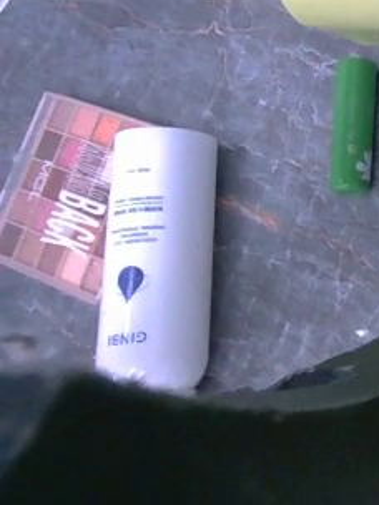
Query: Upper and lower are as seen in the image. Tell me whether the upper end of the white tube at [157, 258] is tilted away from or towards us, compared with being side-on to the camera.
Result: Away
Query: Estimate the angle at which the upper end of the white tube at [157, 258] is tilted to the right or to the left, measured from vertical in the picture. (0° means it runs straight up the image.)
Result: 4 deg right
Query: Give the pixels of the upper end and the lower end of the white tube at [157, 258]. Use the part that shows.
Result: [165, 128] and [149, 394]
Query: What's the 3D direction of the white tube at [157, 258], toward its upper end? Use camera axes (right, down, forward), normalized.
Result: x=0.01, y=-0.99, z=0.16
